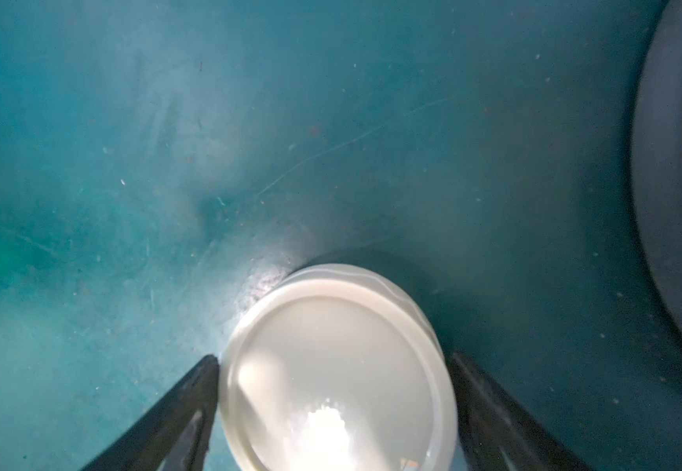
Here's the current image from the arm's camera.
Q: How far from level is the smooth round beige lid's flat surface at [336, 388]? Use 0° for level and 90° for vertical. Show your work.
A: Normal (right, down, forward): (-0.14, 0.09, -0.99)
Up: (-0.13, 0.08, -0.99)
Result: 1°
